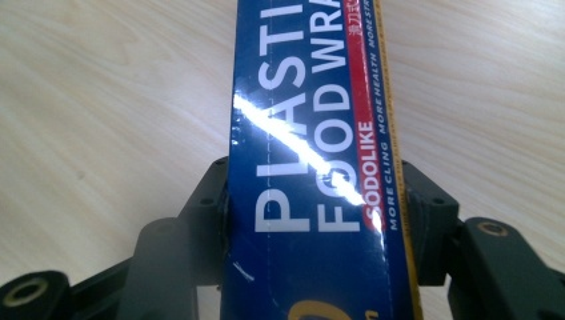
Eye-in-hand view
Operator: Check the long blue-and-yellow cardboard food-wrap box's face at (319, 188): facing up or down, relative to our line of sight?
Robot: up
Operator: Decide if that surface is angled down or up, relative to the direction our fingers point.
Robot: up
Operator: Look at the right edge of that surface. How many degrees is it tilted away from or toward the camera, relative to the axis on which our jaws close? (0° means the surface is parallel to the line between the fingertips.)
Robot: toward the camera by 11°
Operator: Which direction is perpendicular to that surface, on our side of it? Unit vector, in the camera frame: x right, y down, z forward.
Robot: x=-0.18, y=-0.32, z=-0.93
